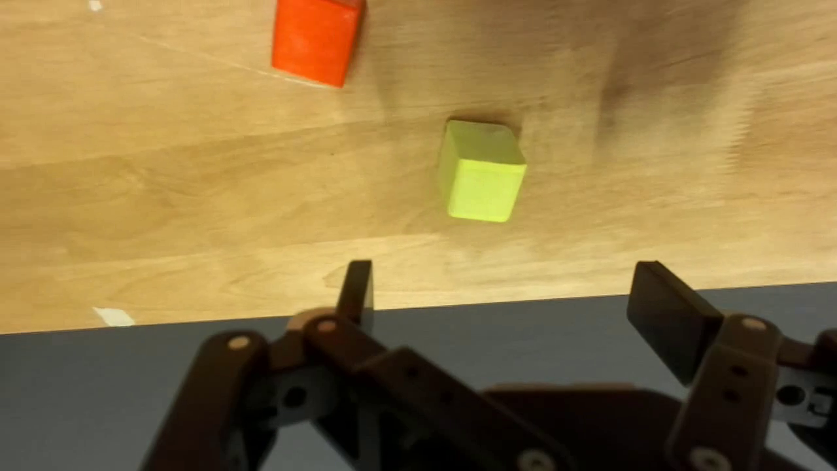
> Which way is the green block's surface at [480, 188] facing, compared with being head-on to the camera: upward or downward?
Down.
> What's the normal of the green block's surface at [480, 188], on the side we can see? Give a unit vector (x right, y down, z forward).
(-0.04, 0.71, -0.70)
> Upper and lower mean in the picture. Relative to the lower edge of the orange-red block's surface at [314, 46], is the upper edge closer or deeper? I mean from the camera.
Closer.
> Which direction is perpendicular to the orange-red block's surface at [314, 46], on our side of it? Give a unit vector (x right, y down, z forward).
(-0.04, 0.73, -0.68)
